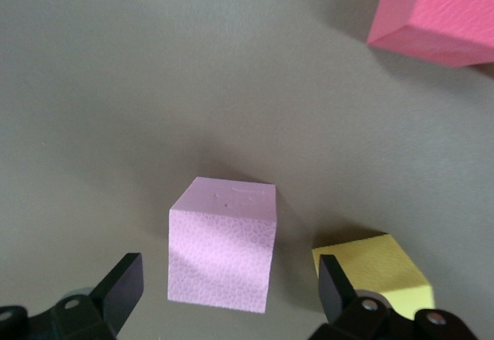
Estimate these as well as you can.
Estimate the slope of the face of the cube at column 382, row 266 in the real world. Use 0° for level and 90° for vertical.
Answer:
87°
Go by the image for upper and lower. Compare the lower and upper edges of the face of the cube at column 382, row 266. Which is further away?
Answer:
the upper edge
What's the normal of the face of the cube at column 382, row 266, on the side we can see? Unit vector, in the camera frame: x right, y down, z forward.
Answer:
[-0.23, -0.93, -0.29]
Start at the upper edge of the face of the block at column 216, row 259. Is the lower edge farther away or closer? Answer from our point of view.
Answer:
farther away
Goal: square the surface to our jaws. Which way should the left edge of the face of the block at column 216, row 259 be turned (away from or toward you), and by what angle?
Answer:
turn it 3° toward me
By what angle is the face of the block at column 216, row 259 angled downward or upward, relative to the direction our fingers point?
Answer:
7° downward
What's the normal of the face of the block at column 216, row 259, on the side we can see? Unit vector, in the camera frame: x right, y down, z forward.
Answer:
[-0.05, 0.25, -0.97]
